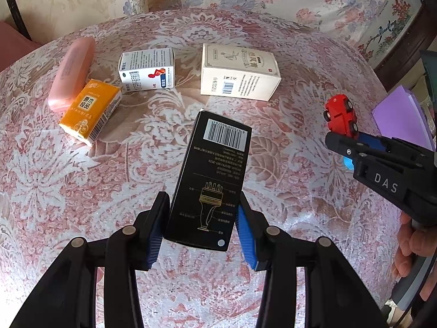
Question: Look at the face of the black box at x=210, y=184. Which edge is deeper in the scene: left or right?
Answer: Right.

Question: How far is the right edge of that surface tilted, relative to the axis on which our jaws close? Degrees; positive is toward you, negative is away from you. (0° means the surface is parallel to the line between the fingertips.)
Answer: -8

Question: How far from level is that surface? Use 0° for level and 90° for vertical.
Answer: 6°.

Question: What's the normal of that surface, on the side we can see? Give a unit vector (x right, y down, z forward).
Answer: [0.26, -0.23, -0.94]

